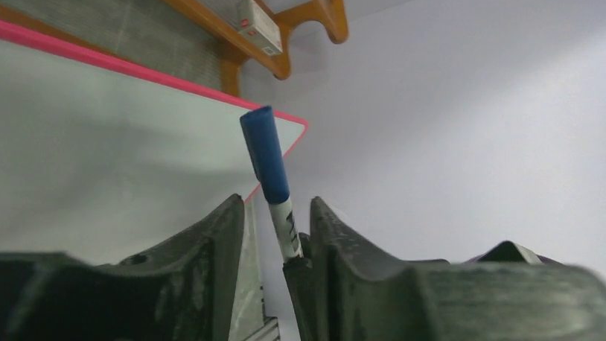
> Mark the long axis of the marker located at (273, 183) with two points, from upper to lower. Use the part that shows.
(252, 109) and (294, 259)
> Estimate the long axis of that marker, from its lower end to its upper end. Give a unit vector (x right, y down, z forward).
x=-0.16, y=-0.78, z=-0.60
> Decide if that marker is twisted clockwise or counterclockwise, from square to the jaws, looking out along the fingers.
CCW
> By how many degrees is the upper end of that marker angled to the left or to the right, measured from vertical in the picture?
16° left
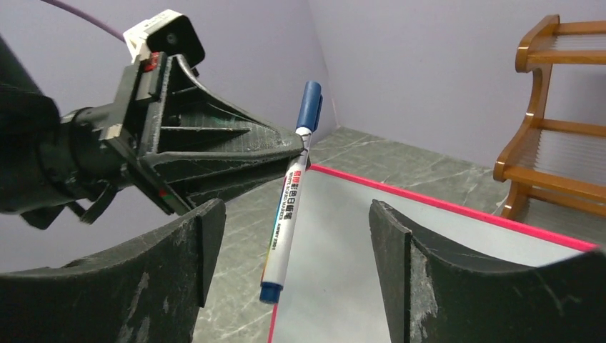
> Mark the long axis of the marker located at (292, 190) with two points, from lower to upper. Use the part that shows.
(267, 303) and (317, 82)
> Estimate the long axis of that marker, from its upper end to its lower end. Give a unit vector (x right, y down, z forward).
x=-0.18, y=0.83, z=-0.53
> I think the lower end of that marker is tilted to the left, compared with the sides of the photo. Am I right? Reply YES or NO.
YES
